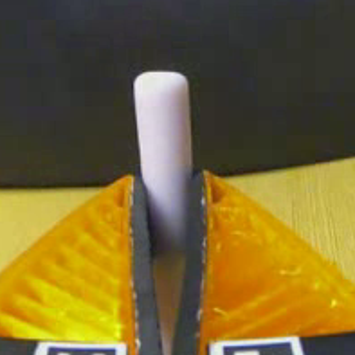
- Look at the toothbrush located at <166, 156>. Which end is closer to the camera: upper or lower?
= Upper
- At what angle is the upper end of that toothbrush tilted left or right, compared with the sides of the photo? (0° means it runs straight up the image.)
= Left by 4°
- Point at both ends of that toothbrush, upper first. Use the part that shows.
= <160, 71> and <172, 240>
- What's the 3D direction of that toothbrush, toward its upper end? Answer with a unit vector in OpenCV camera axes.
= [-0.06, -0.98, -0.20]
